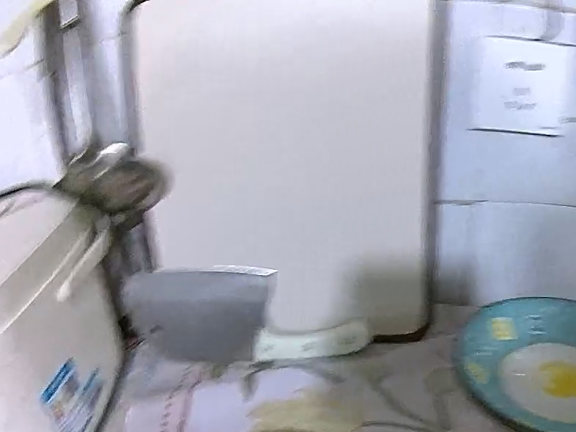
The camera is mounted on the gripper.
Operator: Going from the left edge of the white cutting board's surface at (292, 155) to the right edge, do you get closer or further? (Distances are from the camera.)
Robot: closer
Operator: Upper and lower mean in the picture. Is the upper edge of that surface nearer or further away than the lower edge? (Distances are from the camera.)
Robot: nearer
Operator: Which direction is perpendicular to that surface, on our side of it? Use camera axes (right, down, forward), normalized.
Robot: (-0.17, 0.28, -0.95)
